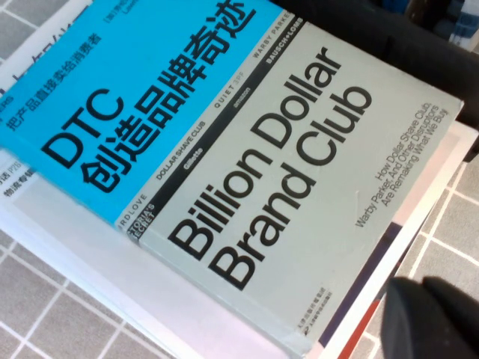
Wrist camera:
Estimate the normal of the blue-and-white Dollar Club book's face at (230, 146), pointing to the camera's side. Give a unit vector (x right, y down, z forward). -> (-0.03, -0.35, -0.93)
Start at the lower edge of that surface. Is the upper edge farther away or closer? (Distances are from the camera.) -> Farther away
